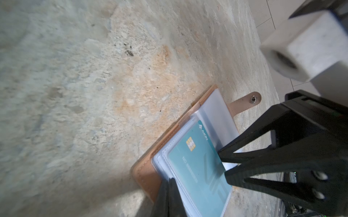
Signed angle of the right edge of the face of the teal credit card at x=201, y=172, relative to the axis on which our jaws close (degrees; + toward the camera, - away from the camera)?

-35

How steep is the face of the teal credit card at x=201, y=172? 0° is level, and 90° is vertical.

2 degrees

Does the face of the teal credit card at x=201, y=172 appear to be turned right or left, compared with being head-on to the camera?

right

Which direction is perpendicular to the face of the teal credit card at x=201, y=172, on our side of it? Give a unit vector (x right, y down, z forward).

(0.62, -0.23, -0.75)

